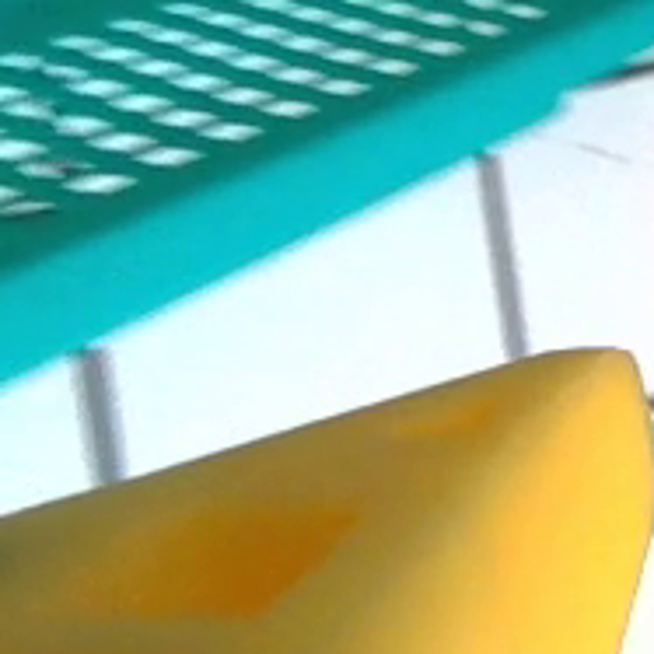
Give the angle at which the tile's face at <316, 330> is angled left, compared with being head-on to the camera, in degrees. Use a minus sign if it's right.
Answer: -31
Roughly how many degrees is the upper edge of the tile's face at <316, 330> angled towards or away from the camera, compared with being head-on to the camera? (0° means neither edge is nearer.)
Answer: 6° towards
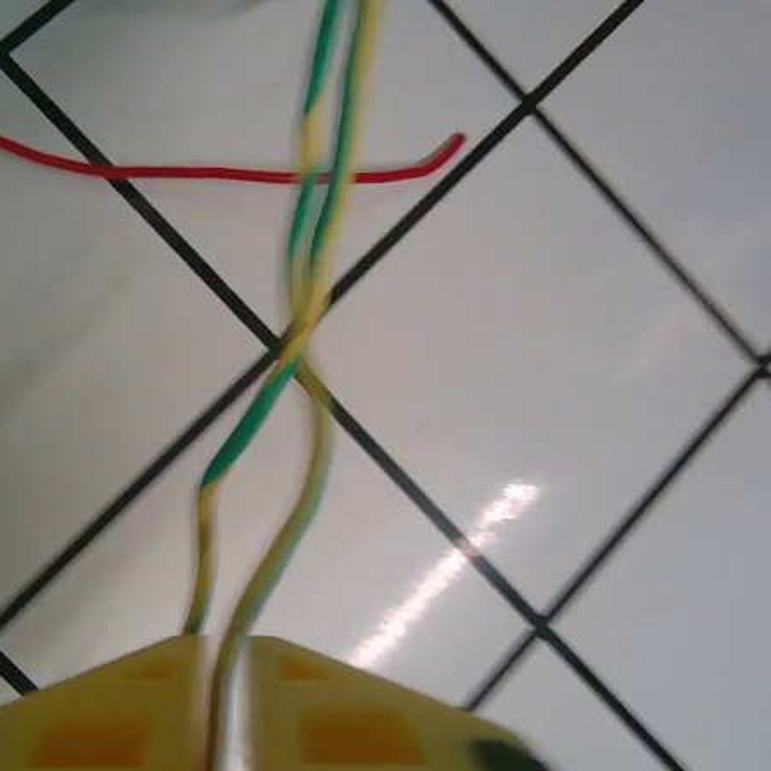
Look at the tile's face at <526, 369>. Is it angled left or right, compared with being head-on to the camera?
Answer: Right
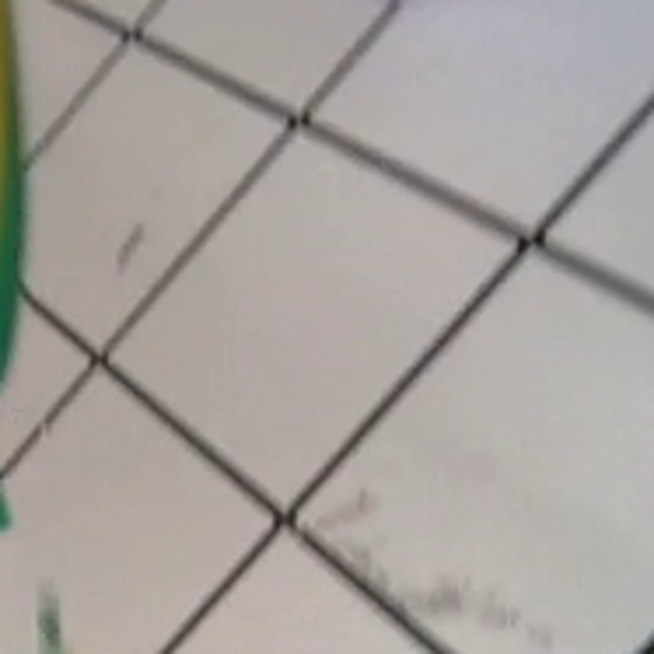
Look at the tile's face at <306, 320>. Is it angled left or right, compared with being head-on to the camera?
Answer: Left
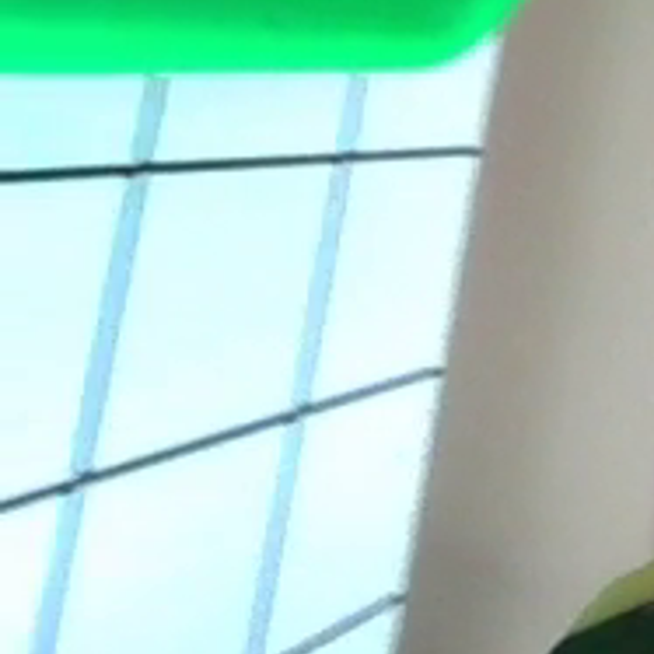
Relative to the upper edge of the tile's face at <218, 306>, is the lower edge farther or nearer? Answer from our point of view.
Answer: Farther
